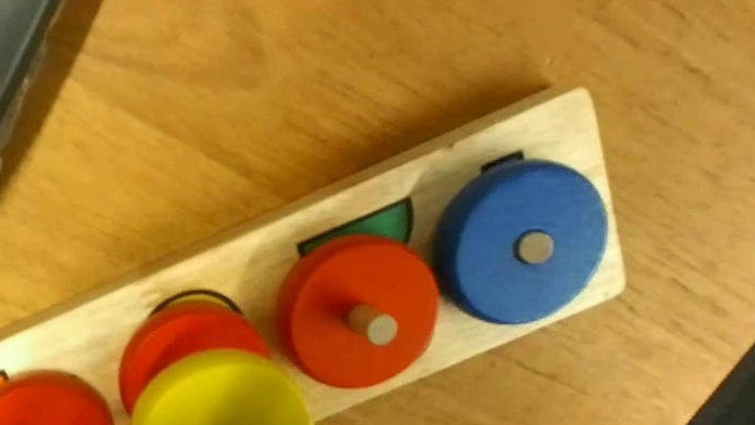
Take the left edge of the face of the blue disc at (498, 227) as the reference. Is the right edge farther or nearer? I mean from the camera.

farther

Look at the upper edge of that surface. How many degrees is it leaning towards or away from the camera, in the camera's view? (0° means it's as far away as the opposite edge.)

12 deg towards

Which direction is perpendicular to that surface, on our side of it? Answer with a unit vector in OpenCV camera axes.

(0.40, 0.16, -0.90)

